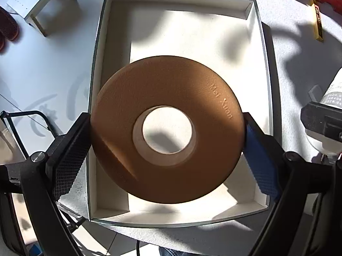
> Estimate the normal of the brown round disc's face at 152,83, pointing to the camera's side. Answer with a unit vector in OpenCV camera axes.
x=-0.07, y=0.19, z=-0.98
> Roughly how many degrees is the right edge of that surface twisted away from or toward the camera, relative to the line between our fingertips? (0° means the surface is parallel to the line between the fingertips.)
7 degrees toward
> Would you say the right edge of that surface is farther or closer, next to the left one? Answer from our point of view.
Closer
